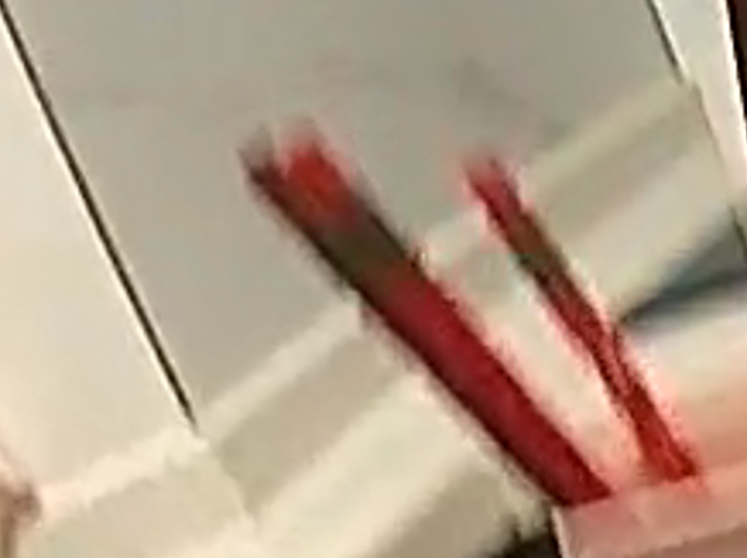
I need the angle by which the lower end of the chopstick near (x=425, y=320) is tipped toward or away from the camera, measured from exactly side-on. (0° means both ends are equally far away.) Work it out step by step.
Ends: lower (x=589, y=508); upper (x=264, y=134)
Axis, upper to lower (right, down, forward): x=0.66, y=0.75, z=0.00
Result: 2 degrees away.

